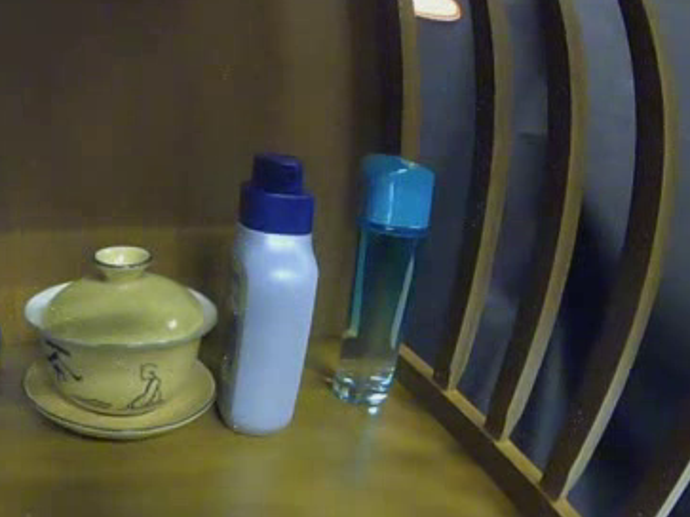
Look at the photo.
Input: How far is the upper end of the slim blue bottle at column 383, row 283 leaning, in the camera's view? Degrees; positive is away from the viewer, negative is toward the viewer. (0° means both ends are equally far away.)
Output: -24
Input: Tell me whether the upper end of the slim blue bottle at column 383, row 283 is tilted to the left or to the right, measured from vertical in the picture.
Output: to the right
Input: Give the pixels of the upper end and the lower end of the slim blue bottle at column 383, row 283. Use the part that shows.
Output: column 398, row 156 and column 355, row 408
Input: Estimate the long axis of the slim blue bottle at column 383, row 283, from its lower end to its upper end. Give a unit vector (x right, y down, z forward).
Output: [0.14, -0.93, -0.35]
